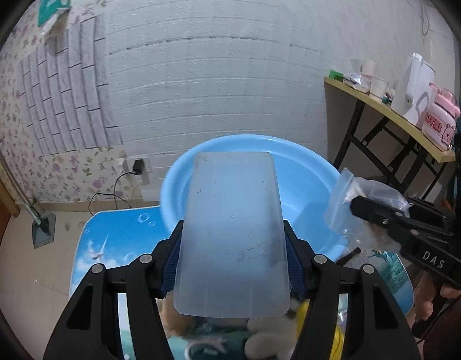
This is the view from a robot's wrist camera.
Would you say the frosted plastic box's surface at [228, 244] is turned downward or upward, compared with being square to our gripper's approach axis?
up

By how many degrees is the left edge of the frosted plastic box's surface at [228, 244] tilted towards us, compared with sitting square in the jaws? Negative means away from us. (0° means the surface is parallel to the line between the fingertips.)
-2

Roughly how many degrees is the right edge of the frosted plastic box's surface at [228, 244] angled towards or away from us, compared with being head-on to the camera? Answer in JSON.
{"direction": "towards", "degrees": 2}

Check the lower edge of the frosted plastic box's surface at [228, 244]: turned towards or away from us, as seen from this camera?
towards

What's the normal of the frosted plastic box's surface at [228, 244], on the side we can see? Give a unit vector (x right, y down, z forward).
x=-0.02, y=-0.48, z=-0.88

